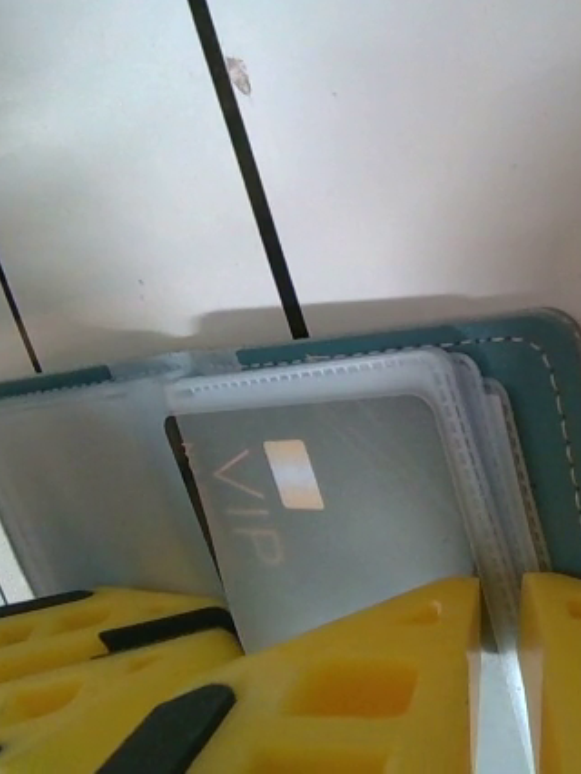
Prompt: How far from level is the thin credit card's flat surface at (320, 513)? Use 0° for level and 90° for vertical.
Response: 7 degrees

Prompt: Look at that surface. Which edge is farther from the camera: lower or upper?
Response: Lower

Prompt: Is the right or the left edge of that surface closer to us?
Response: Right

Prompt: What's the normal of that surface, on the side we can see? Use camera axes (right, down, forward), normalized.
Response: x=-0.68, y=0.32, z=-0.66

